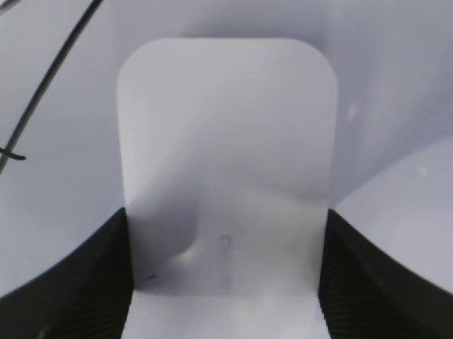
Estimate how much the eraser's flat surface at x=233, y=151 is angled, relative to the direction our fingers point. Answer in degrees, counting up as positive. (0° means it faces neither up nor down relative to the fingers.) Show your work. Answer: Normal (right, down, forward): x=-0.02, y=0.29, z=-0.96
Fingers: x=-0.02, y=-0.45, z=0.89
Result: 9
